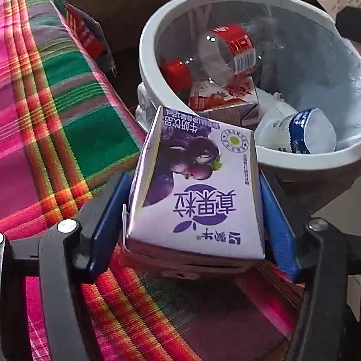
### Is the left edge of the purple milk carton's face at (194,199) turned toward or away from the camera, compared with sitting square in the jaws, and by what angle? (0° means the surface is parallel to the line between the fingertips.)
11 degrees toward

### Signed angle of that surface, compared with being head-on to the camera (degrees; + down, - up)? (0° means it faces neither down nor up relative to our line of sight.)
-28

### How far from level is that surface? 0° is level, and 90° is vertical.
12 degrees

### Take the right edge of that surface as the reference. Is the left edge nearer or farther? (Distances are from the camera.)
nearer

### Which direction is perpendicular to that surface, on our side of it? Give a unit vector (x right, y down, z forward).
[0.16, -0.52, -0.84]

